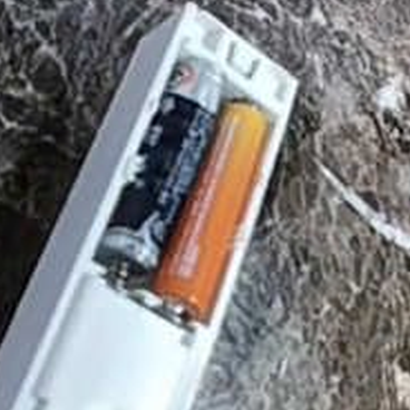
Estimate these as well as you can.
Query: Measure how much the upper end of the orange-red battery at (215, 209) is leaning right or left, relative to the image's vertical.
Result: right by 21 deg
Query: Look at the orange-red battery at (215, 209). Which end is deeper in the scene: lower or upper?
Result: the upper end
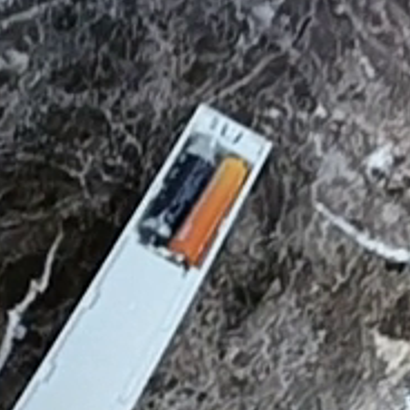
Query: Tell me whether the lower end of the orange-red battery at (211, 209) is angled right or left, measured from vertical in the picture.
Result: left
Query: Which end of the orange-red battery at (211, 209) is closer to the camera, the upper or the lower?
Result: the lower end
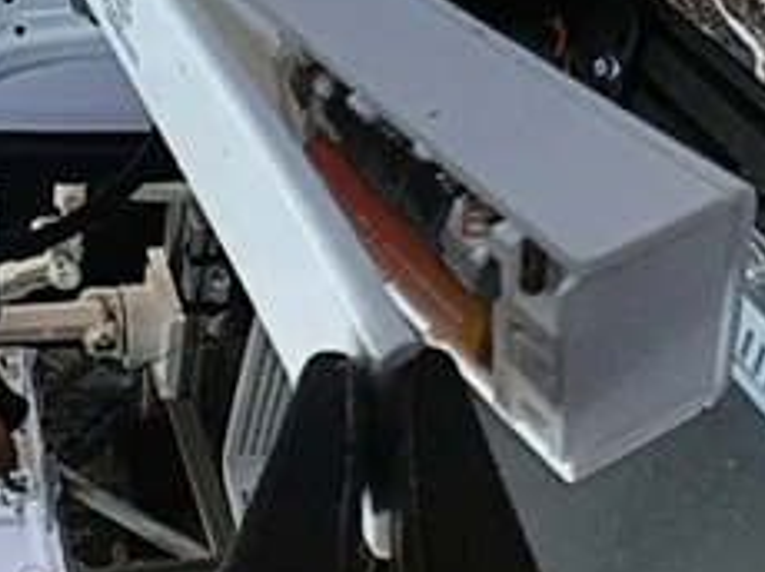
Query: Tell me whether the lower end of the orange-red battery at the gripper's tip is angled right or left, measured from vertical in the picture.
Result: right
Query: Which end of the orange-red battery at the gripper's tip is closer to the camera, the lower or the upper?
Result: the lower end
